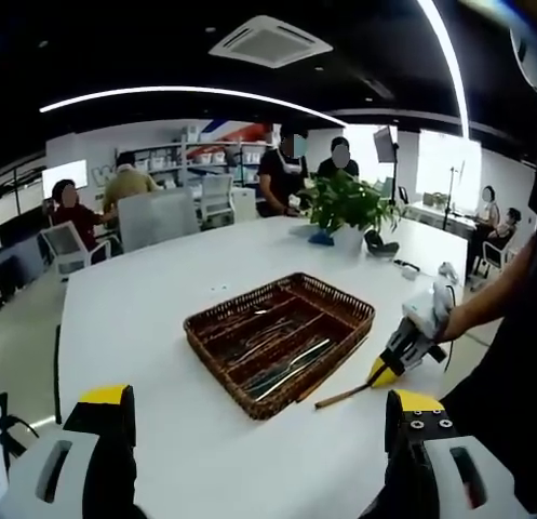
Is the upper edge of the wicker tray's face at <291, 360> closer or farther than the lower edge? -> Farther
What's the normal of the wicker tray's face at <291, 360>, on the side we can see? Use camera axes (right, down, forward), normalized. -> x=0.03, y=-0.90, z=-0.43
